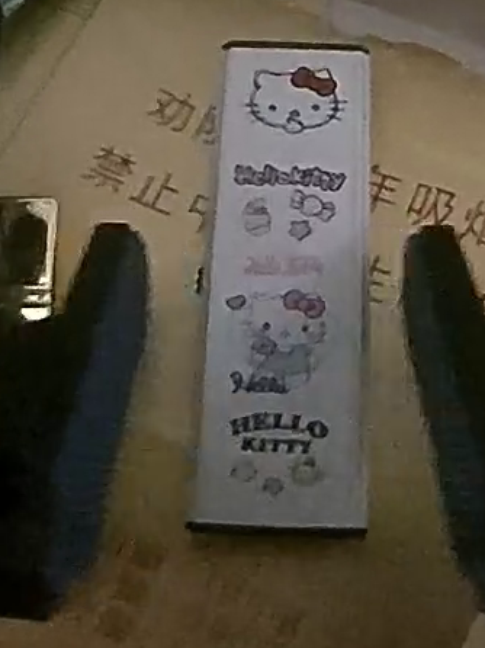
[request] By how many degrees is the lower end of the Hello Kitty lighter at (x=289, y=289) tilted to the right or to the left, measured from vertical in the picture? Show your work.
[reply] Ends: lower (x=281, y=532); upper (x=297, y=43)
Result: to the left by 2 degrees
